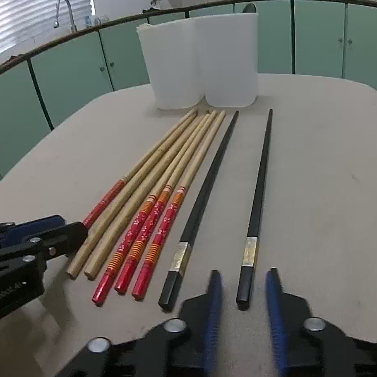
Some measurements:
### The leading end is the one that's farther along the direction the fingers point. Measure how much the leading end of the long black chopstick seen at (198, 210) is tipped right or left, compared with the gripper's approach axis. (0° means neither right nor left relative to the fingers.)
8 degrees right.

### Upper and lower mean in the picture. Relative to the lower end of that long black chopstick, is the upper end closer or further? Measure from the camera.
Further.

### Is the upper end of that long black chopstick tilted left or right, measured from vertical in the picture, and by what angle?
20 degrees right.

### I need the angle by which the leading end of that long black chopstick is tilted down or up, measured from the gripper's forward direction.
29 degrees up.

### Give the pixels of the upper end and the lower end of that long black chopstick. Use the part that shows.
(238, 111) and (163, 311)

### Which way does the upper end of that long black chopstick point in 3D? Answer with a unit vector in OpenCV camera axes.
(0.29, -0.62, 0.73)

